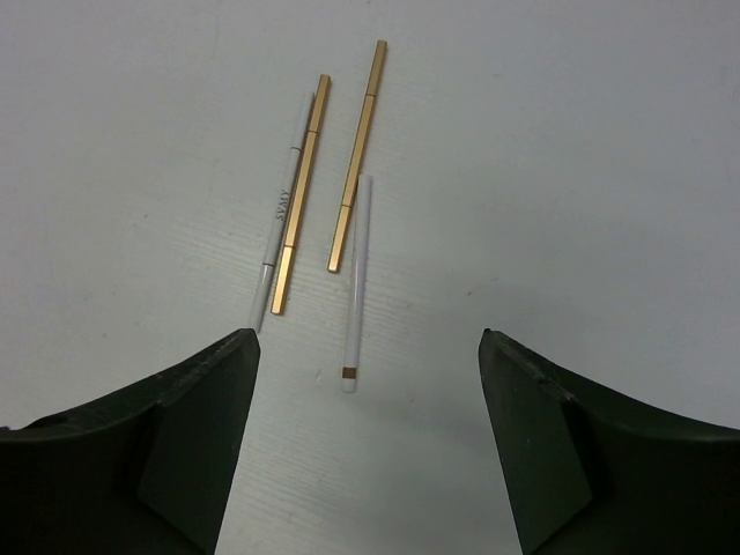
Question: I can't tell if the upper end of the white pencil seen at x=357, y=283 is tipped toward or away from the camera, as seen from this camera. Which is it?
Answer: Away.

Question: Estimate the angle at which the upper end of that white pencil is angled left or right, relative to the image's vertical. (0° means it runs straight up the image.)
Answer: Right by 5°.

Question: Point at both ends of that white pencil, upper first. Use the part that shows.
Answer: x=366, y=175 and x=349, y=392

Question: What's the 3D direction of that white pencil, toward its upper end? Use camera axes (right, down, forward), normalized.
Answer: [0.07, -0.98, 0.17]

